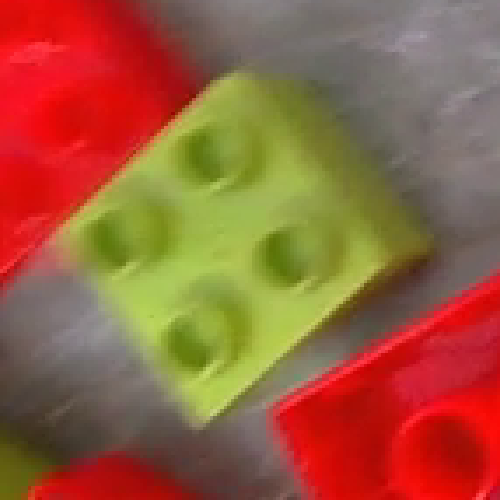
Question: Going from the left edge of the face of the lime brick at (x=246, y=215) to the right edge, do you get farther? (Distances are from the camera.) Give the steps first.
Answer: Normal (right, down, forward): x=-0.43, y=0.08, z=-0.90
Result: nope

